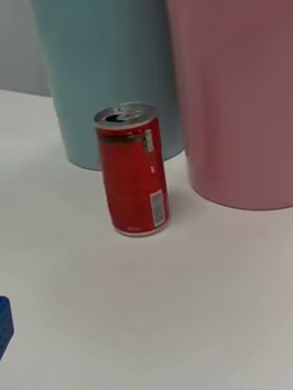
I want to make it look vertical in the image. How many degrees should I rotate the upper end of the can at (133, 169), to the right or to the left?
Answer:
Turn it 6 degrees right
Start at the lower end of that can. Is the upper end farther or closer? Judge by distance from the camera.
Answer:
Closer
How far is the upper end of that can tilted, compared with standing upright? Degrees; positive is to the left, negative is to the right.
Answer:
-3
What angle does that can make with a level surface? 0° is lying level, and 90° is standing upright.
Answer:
87 degrees
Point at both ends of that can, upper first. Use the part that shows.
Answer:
(126, 103) and (140, 235)
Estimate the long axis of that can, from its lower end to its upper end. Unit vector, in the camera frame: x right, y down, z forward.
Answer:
[-0.09, -0.88, -0.47]
